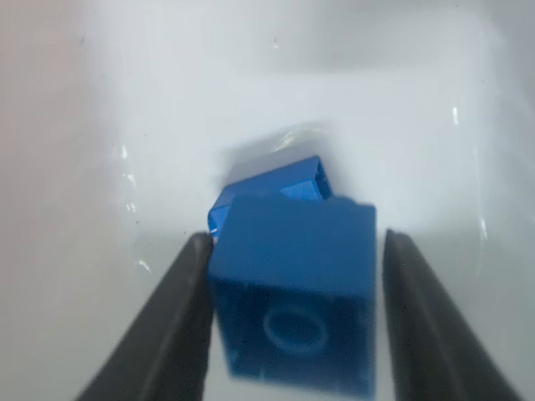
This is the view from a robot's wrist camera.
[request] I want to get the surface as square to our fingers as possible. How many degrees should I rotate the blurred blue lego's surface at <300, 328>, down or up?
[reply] turn it 4 deg down
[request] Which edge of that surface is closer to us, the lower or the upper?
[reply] the upper edge
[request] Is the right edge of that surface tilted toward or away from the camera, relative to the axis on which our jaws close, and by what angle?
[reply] 9 deg toward the camera
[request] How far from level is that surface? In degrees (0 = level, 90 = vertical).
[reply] 15 deg
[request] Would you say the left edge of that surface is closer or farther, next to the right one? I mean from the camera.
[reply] farther
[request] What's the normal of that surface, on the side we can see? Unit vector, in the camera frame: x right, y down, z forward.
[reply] (-0.20, 0.69, -0.69)
